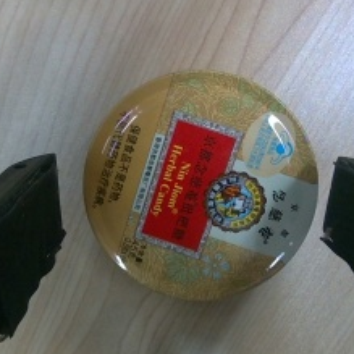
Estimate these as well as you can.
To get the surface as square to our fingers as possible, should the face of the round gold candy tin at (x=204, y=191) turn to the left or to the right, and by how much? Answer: turn it right by 4 degrees
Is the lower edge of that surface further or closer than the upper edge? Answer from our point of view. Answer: further
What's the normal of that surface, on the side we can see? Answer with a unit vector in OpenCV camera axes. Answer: (-0.03, 0.17, -0.98)
